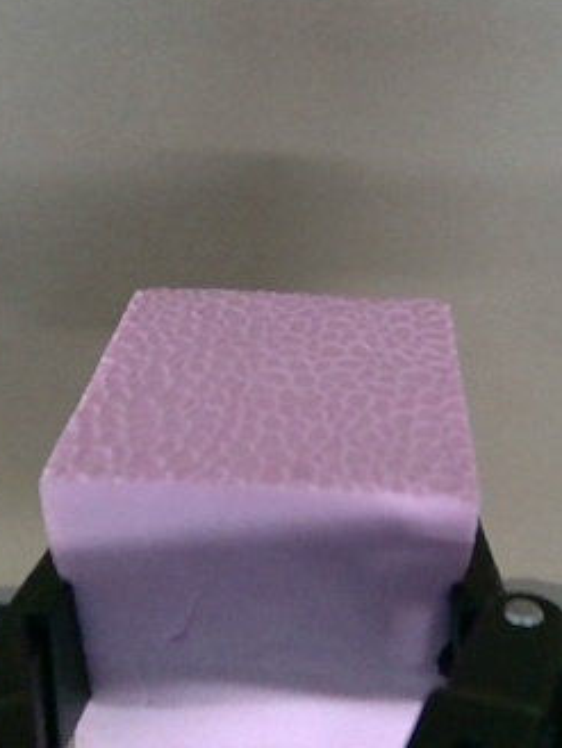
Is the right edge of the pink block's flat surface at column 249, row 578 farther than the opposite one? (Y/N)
N
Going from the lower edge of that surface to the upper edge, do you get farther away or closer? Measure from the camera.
closer
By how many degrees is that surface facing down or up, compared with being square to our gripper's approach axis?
13 degrees down
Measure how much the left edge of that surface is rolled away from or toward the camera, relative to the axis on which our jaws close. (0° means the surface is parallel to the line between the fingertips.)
2 degrees away from the camera
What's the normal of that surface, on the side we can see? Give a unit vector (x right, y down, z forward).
[-0.08, 0.51, -0.86]
